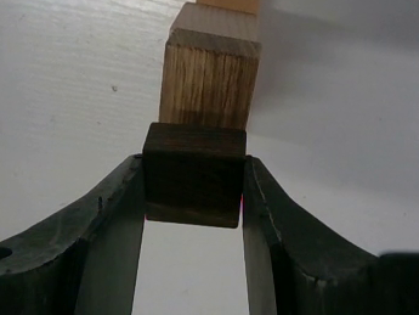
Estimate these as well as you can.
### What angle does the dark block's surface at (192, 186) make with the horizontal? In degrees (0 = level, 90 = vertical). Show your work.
Normal (right, down, forward): (-0.05, 0.56, -0.83)
Up: (-0.14, 0.59, -0.80)
Result: 6 degrees.

